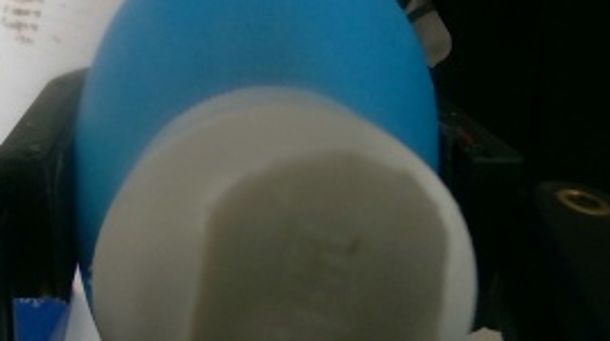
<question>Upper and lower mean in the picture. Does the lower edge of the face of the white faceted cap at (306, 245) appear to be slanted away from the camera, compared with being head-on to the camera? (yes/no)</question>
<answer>Yes.</answer>
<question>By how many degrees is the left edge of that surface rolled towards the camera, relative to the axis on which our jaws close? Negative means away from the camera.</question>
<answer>1</answer>
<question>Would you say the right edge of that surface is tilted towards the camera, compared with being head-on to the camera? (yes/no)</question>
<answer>No.</answer>
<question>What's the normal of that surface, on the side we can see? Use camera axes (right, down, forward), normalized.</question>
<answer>x=0.25, y=0.23, z=-0.94</answer>
